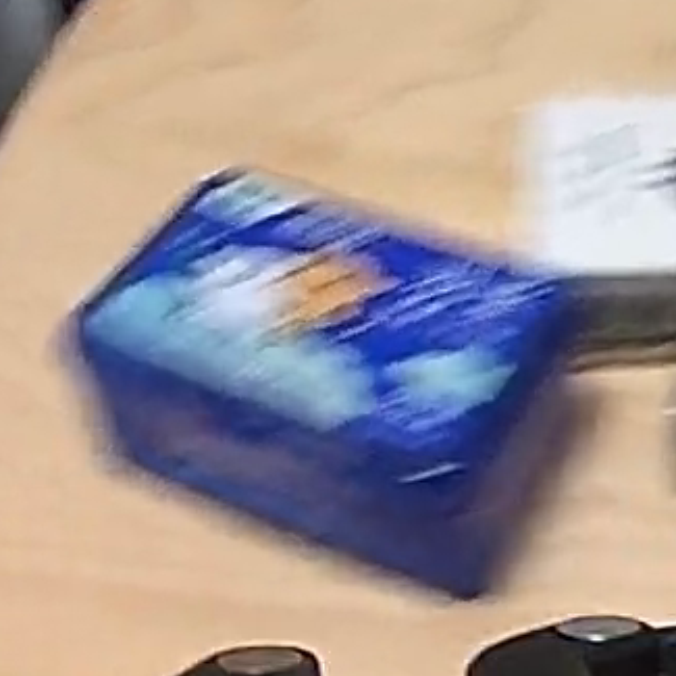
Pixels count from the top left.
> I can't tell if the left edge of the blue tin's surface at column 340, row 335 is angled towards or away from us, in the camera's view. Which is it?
away from us
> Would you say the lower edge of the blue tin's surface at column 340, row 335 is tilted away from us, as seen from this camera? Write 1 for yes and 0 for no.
0
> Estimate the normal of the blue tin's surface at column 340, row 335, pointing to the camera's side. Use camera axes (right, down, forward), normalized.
[-0.12, -0.72, -0.69]
